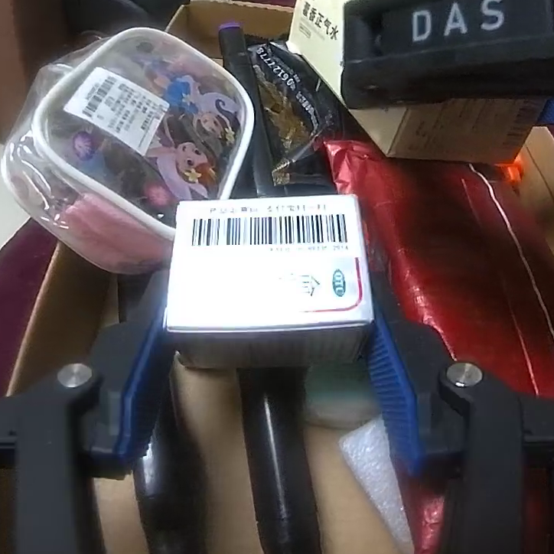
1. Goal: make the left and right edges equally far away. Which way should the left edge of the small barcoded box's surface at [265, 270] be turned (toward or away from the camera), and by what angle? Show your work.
Normal (right, down, forward): x=-0.01, y=-0.39, z=-0.92
Result: Turn it toward the camera by 2°
